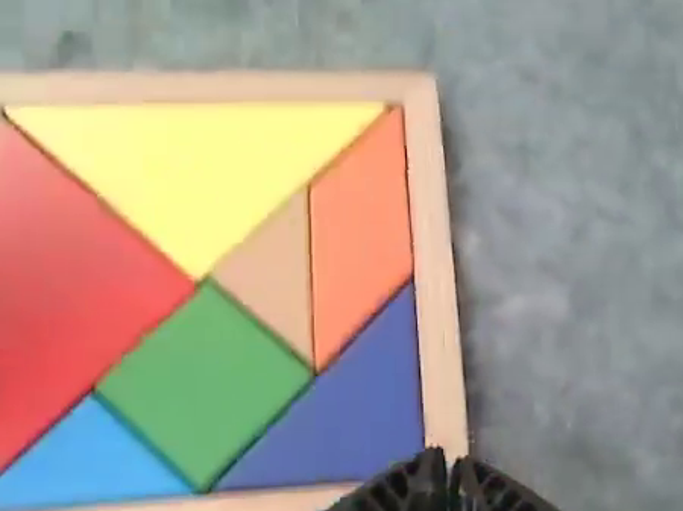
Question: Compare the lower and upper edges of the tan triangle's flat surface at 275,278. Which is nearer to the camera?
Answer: The lower edge.

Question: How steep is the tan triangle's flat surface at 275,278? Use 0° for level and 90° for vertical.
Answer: 1°.

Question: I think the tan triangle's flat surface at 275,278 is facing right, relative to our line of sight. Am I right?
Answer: No.

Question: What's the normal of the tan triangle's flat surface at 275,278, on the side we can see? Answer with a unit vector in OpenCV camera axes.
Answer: x=-0.10, y=-0.41, z=-0.91

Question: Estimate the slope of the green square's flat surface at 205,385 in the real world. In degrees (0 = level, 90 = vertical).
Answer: 1°.

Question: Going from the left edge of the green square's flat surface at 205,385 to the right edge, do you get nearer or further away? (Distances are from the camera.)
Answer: Nearer.

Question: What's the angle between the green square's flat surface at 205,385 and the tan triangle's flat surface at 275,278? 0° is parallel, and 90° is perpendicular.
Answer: 0°.

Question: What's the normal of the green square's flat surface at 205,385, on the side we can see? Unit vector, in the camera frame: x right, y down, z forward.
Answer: x=-0.10, y=-0.42, z=-0.90

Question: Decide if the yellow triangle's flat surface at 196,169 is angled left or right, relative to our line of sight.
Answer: Left.

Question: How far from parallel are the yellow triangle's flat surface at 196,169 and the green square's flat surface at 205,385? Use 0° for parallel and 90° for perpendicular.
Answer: 1°.

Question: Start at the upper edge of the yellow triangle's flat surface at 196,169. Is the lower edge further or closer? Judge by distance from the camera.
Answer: Closer.

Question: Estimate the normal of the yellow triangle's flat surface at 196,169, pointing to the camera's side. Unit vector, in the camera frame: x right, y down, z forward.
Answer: x=-0.10, y=-0.43, z=-0.90

